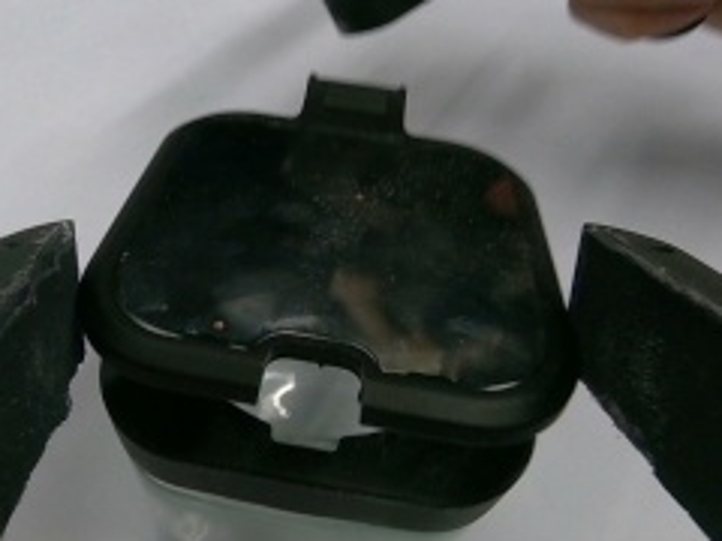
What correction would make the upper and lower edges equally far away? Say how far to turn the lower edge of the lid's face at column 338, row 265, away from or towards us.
turn it away from us by 38°
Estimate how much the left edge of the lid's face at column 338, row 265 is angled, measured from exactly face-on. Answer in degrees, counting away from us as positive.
-8
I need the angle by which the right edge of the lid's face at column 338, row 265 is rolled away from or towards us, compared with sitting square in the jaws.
away by 1°
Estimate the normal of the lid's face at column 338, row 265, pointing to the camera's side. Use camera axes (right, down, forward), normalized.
(0.13, -0.61, -0.78)
